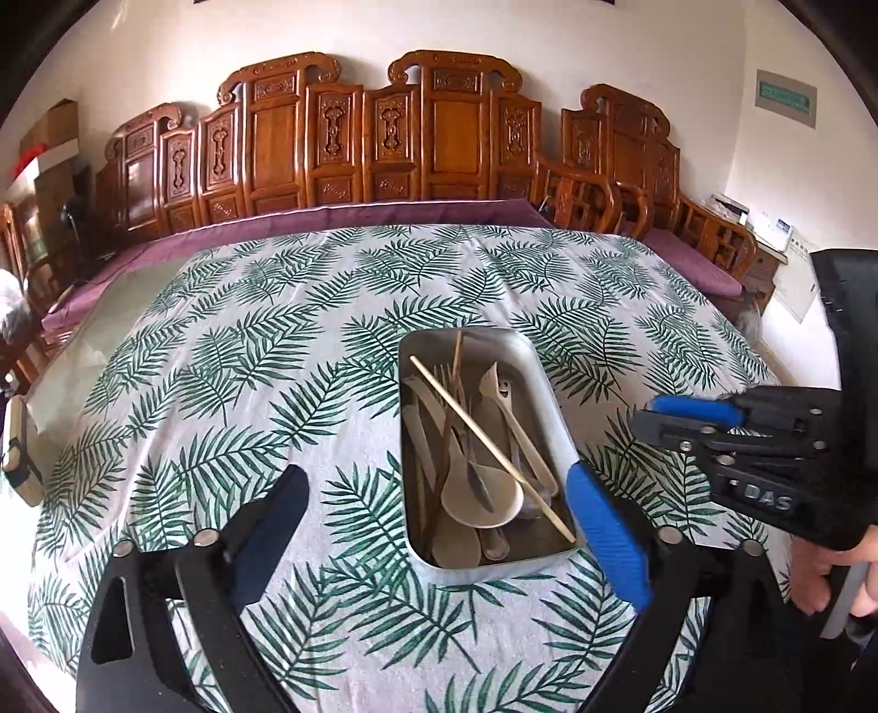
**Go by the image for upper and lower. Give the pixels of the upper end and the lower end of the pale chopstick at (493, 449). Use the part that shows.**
(410, 355) and (575, 541)

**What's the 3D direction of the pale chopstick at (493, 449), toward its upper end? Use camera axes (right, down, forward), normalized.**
x=-0.61, y=-0.65, z=0.45

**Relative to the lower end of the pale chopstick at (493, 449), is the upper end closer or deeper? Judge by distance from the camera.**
Deeper

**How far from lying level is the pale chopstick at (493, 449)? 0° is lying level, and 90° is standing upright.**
9°

